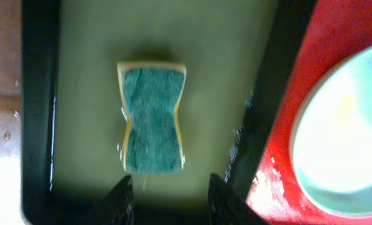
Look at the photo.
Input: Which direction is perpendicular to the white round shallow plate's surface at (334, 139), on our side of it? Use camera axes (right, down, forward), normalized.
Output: x=0.16, y=0.28, z=-0.95
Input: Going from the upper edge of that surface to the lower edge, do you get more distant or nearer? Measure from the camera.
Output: More distant
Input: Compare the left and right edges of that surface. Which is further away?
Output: Right
